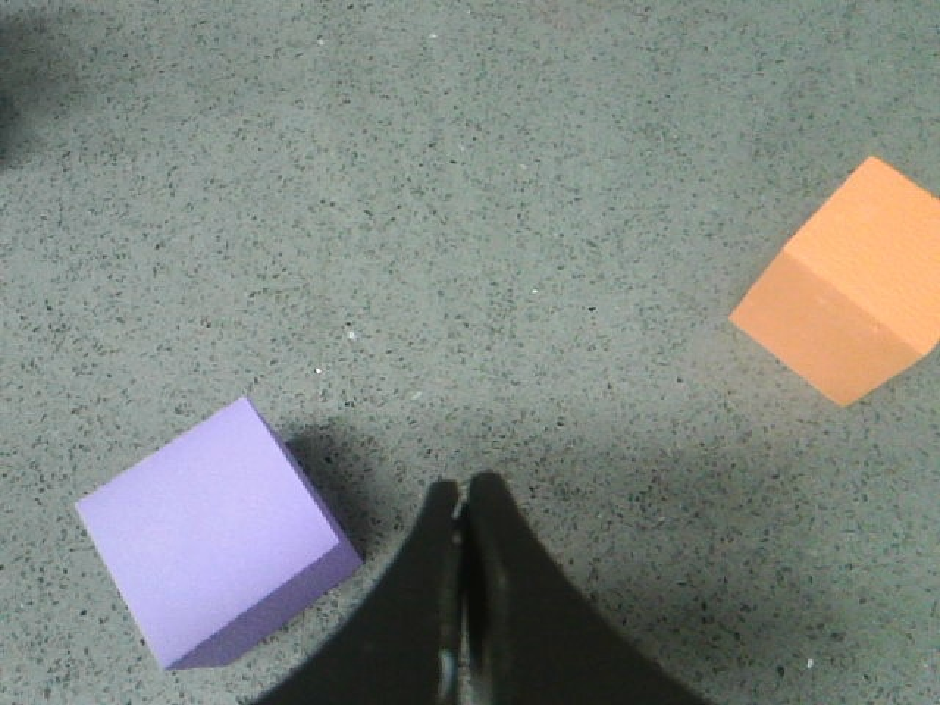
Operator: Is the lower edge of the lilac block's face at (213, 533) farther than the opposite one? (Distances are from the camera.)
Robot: no
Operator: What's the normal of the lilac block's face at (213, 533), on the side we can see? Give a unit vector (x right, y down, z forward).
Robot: x=0.02, y=-0.36, z=-0.93
